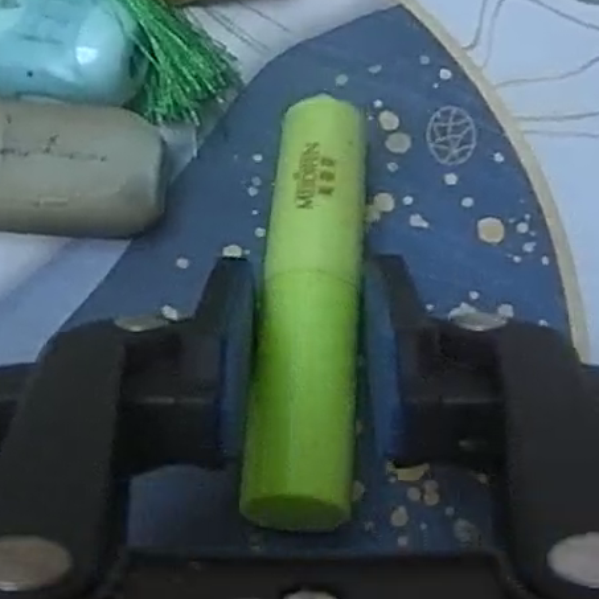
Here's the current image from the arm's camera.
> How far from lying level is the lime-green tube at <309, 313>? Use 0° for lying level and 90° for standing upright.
15 degrees
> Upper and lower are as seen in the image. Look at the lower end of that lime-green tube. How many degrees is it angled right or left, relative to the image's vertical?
Left by 3 degrees
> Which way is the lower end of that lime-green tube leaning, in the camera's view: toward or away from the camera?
Toward
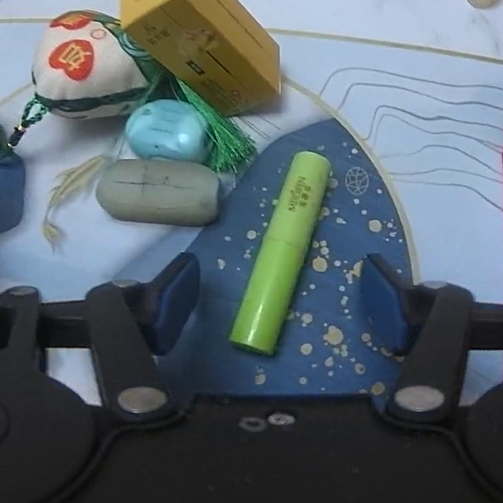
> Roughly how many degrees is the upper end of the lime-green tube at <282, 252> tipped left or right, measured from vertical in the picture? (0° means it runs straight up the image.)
Right by 18 degrees
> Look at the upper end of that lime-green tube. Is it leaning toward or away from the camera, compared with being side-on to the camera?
Away
